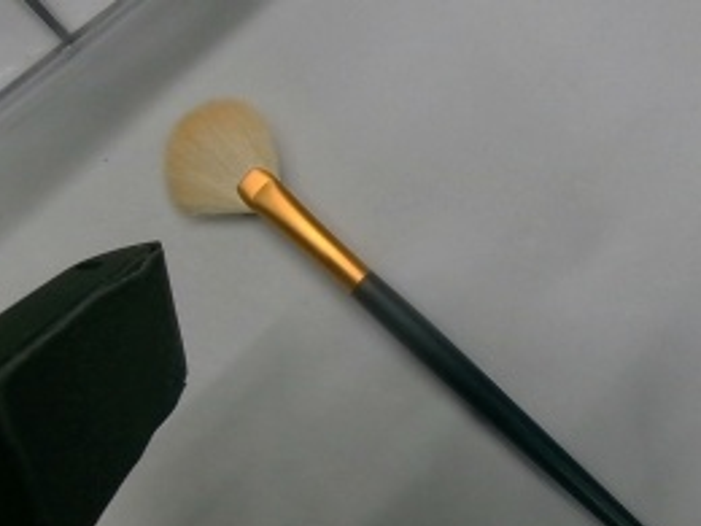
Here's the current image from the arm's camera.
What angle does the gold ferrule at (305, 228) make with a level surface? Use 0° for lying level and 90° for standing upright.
2 deg
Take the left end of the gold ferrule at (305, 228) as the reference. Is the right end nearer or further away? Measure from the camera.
nearer
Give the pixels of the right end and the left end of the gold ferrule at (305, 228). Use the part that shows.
(361, 278) and (245, 176)
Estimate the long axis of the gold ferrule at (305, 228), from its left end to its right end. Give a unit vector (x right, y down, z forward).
x=0.74, y=0.66, z=-0.12
